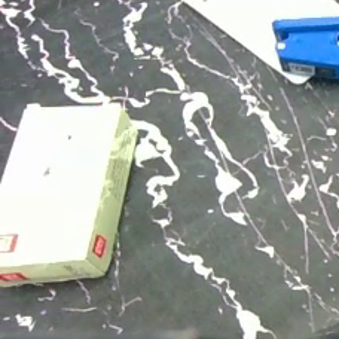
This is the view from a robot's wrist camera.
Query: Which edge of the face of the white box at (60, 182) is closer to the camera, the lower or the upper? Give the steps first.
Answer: Normal (right, down, forward): x=-0.24, y=-0.48, z=-0.85
Result: lower
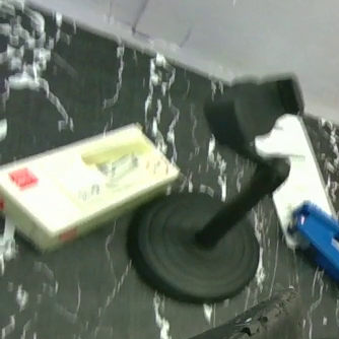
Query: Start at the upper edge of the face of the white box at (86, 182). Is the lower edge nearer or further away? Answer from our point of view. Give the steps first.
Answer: Normal (right, down, forward): x=0.33, y=-0.51, z=-0.79
Result: nearer
